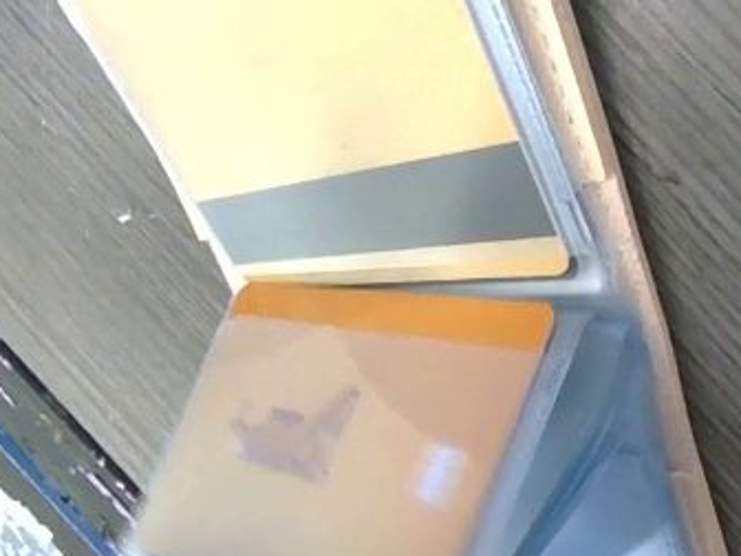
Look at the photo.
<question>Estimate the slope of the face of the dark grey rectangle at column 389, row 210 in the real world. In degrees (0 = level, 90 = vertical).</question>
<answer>3 degrees</answer>
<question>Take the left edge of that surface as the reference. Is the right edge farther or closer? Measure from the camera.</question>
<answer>closer</answer>
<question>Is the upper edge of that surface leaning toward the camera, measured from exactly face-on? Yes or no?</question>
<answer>yes</answer>
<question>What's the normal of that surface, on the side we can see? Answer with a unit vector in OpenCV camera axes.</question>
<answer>[-0.69, 0.45, -0.56]</answer>
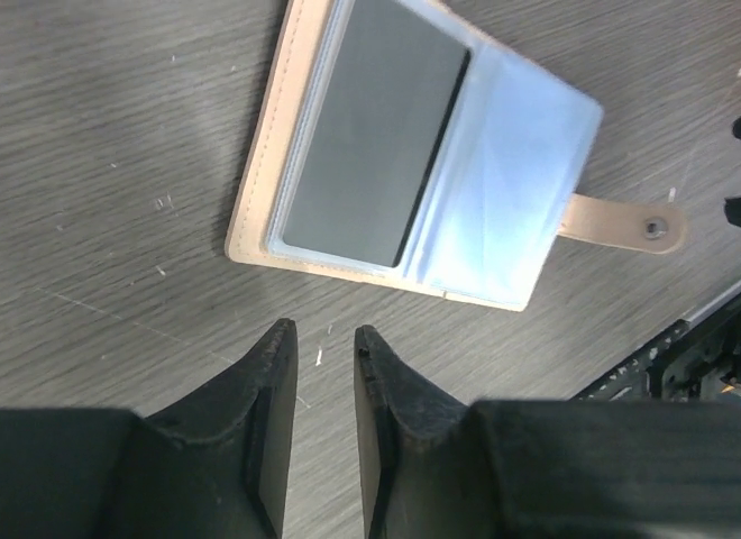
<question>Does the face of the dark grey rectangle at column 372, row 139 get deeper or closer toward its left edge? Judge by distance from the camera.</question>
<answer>closer</answer>
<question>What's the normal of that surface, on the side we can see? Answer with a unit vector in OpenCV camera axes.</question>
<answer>[0.54, 0.30, -0.79]</answer>
